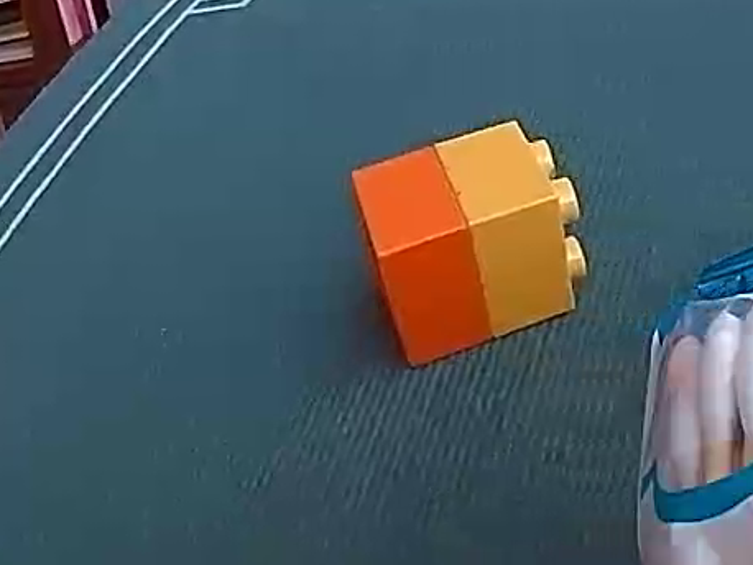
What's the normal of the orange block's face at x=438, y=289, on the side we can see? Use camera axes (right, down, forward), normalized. x=0.19, y=0.57, z=-0.80
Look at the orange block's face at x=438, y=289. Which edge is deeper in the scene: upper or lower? lower
